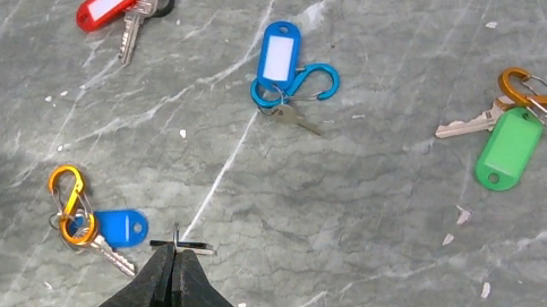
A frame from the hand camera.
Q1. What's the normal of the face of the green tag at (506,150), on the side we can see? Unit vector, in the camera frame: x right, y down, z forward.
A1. [-0.04, -0.26, -0.97]

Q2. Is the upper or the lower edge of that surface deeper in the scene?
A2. upper

